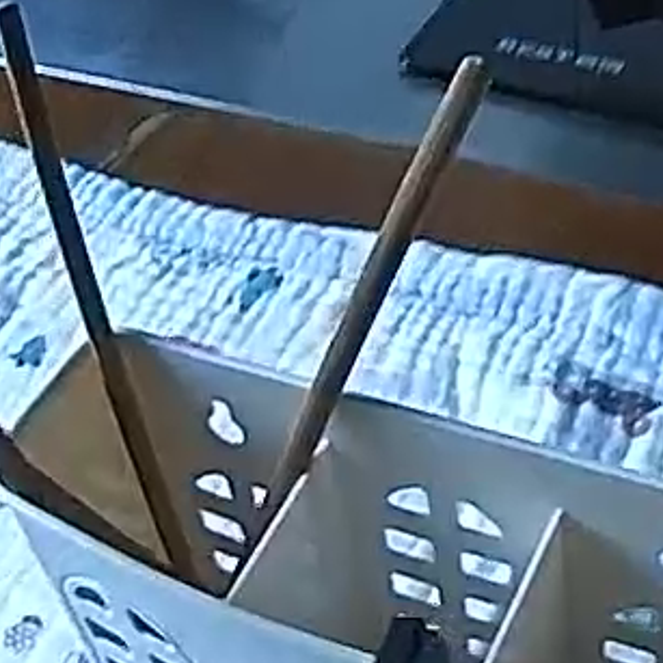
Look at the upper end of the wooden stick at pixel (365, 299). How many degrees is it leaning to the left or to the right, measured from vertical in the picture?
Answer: To the right by 24°.
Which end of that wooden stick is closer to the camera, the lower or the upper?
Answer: The upper end.
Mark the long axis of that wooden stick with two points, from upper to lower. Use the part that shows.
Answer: (480, 58) and (258, 543)
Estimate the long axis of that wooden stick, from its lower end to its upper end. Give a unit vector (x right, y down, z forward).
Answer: x=0.34, y=-0.76, z=-0.55
